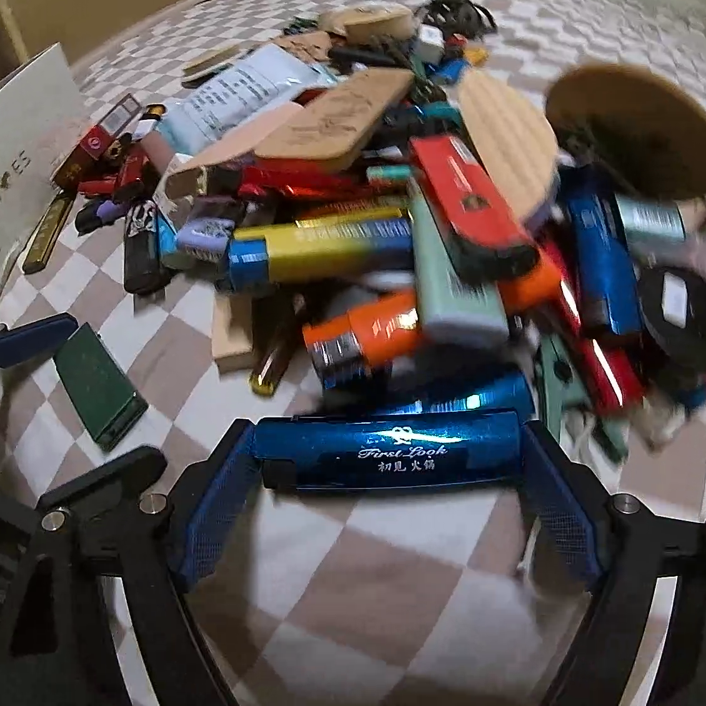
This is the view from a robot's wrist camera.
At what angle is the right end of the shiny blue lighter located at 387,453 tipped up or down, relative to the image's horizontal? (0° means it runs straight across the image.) 2 degrees up
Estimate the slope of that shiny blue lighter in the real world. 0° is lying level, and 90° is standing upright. 3 degrees
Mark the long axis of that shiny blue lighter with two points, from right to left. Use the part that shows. 521,443 and 254,453
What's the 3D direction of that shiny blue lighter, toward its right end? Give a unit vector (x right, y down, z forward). x=1.00, y=-0.04, z=-0.09
